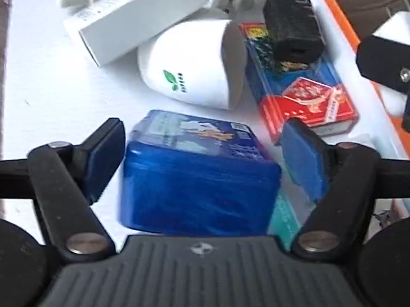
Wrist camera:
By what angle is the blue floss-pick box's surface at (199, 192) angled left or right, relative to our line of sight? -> Left by 1°.
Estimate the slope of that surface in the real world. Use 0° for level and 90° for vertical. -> 28°.
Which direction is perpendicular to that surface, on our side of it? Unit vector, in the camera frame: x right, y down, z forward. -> [0.00, 0.01, -1.00]
